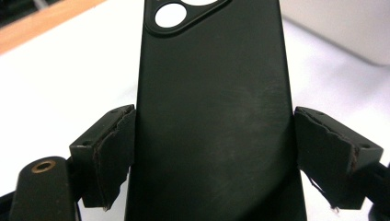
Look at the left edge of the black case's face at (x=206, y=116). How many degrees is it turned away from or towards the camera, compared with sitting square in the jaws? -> 3 degrees away
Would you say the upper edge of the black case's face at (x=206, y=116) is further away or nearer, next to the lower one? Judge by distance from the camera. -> further away
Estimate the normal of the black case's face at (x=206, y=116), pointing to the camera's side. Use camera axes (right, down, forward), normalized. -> x=-0.04, y=-0.25, z=-0.97
